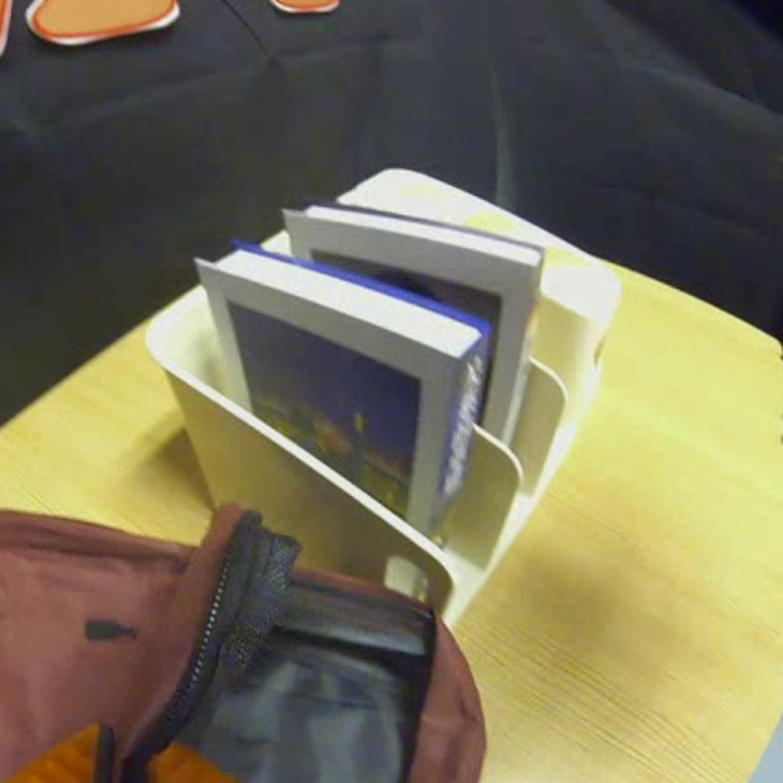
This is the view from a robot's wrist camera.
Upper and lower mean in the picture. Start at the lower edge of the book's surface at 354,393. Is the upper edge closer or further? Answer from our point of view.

Closer.

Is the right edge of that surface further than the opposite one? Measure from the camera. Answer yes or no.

No.

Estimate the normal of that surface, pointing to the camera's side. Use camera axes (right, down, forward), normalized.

(-0.59, 0.50, -0.63)

